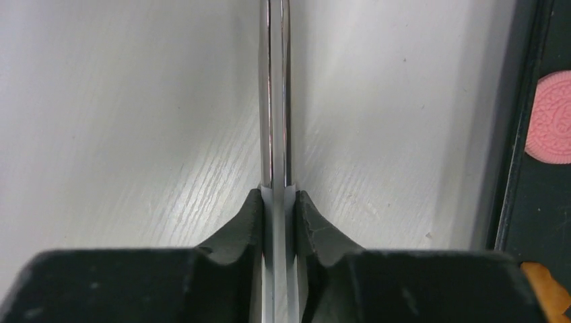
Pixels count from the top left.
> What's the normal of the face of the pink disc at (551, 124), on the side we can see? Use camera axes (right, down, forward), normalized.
(-0.05, 0.10, -0.99)
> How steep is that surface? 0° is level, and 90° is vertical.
1 degree
